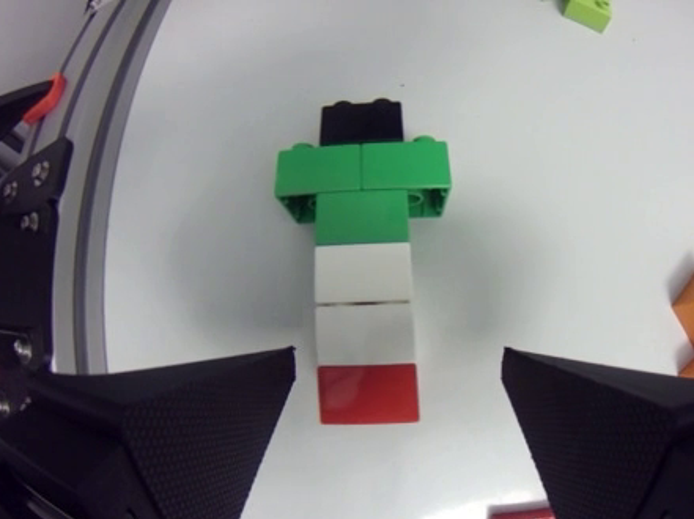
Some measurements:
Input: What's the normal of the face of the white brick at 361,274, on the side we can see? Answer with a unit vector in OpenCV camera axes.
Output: x=-0.14, y=-0.24, z=-0.96
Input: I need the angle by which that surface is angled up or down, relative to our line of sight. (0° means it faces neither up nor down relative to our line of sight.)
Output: up by 11 degrees
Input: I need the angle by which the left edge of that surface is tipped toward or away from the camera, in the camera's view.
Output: away by 6 degrees
